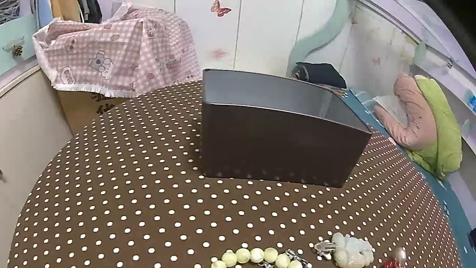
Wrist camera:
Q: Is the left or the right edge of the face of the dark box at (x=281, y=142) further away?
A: The right edge
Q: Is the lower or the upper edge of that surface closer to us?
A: The upper edge
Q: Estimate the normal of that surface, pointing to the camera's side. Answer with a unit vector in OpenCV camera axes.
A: (0.09, 0.55, -0.83)
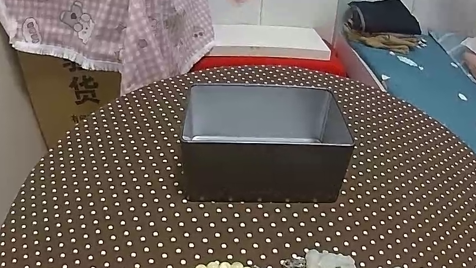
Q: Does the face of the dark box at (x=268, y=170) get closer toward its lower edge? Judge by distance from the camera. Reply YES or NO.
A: NO
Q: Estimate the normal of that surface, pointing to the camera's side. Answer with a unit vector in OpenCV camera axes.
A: (0.02, 0.61, -0.79)
